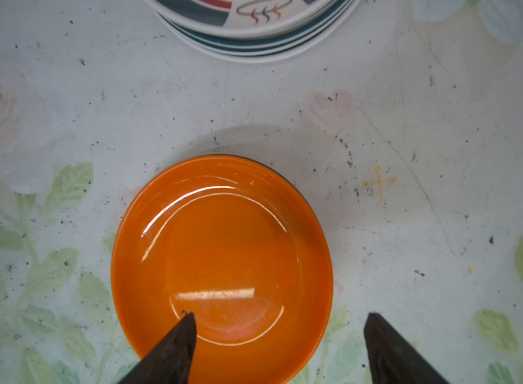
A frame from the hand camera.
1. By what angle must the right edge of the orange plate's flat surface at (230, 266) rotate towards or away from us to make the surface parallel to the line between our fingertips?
Turn it 2 deg away from us.
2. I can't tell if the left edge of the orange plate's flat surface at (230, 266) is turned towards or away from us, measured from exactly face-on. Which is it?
Away from us.
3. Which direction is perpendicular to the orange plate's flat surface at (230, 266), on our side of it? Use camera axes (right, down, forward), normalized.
x=-0.11, y=0.04, z=-0.99
